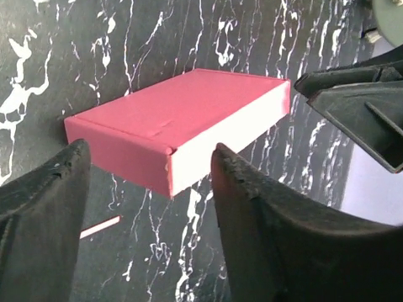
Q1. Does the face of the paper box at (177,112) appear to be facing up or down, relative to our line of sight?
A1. up

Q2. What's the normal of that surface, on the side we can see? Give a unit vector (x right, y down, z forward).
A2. [-0.03, -0.89, -0.45]

